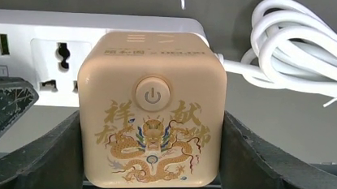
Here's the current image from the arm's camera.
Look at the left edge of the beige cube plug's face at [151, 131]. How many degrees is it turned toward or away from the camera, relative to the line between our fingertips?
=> Toward the camera by 1 degree.
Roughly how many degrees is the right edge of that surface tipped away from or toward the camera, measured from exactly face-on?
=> 0 degrees.
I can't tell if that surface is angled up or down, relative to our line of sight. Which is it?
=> Down.
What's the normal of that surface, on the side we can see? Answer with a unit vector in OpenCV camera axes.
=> x=0.05, y=0.31, z=-0.95
